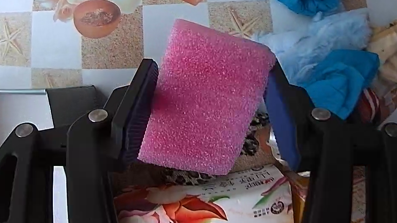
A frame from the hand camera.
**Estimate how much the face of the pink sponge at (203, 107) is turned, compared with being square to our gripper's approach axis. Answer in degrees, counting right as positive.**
5

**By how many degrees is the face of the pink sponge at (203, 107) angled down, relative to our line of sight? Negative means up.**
22

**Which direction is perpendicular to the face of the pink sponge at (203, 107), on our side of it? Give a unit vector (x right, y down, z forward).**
(0.06, 0.38, -0.92)

